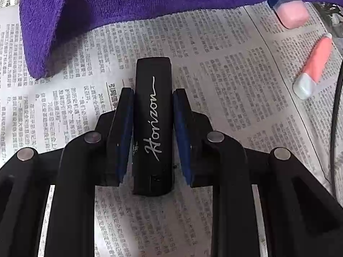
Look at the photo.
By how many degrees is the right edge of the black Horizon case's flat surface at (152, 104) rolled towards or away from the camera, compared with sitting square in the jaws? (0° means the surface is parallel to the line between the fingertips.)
0°
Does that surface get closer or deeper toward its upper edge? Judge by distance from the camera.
deeper
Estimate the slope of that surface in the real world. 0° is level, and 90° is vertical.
5°
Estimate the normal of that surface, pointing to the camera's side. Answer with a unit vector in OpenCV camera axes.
[0.10, -0.20, -0.98]
